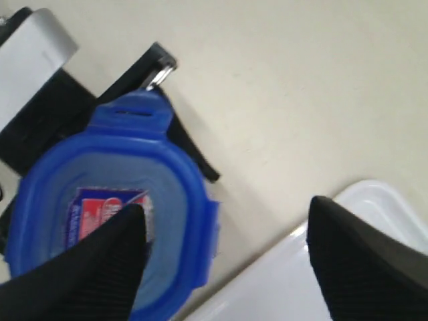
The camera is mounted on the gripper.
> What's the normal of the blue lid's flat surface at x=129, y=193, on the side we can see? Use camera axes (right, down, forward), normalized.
(-0.08, 0.05, -1.00)
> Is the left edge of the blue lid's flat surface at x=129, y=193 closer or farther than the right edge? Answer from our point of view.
Farther
